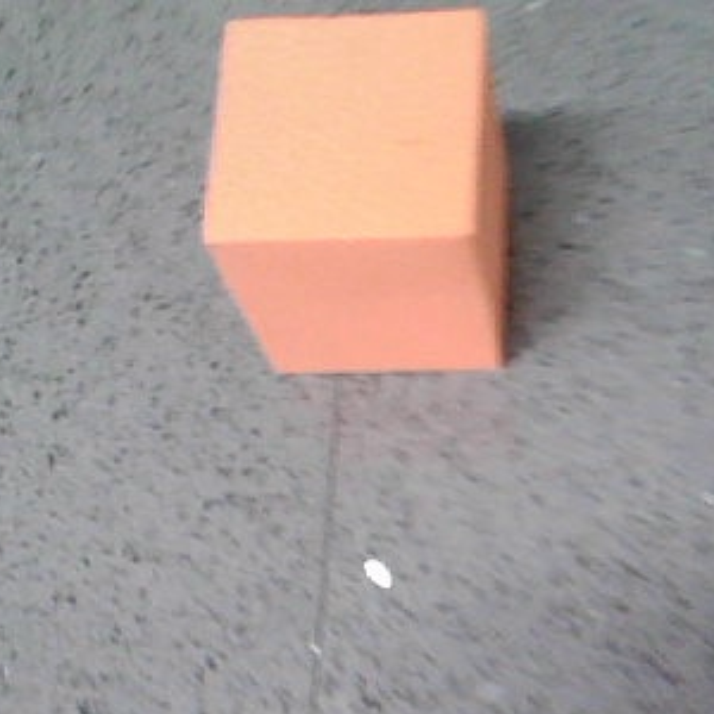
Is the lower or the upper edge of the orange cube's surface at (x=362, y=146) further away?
The upper edge
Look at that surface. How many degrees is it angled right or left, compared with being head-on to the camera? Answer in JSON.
{"direction": "left", "degrees": 12}
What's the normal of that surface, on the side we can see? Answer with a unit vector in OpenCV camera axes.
(-0.17, -0.49, -0.85)
